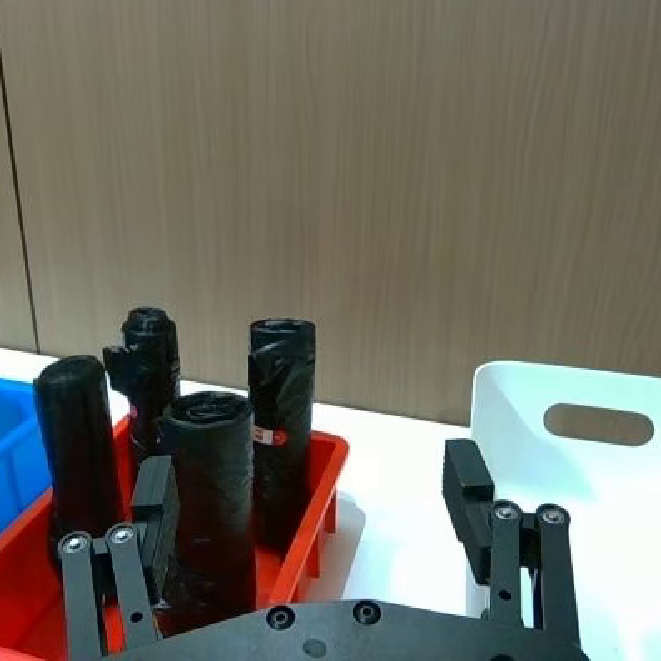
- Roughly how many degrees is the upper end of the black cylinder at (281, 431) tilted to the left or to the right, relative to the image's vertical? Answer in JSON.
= {"direction": "none", "degrees": 0}
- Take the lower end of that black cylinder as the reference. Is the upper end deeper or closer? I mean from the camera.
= Closer.
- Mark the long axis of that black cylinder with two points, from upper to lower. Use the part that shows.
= (281, 320) and (281, 551)
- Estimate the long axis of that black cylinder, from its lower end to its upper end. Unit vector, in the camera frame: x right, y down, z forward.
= x=0.02, y=-0.95, z=-0.31
